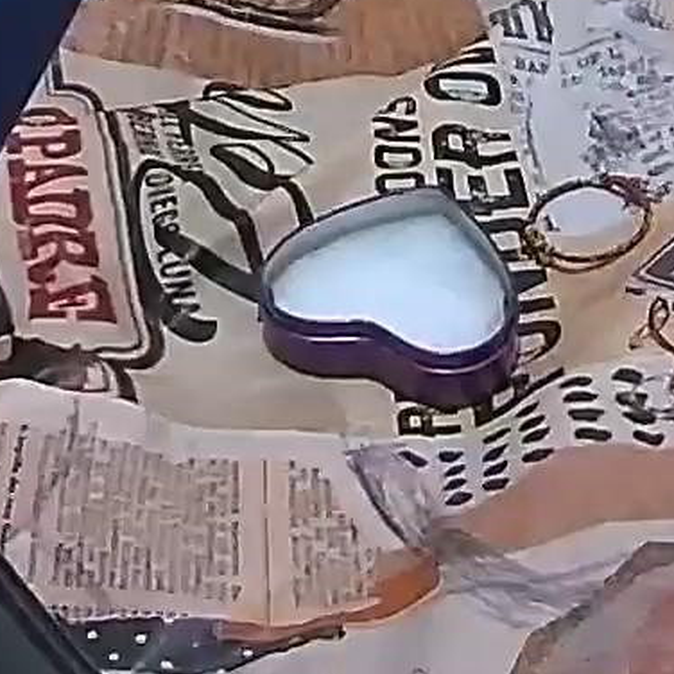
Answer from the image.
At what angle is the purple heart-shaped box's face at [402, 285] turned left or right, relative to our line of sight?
6 deg left.

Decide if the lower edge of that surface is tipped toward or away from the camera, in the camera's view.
Toward the camera.

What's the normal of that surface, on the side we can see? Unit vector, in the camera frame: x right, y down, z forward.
x=-0.11, y=-0.66, z=-0.75

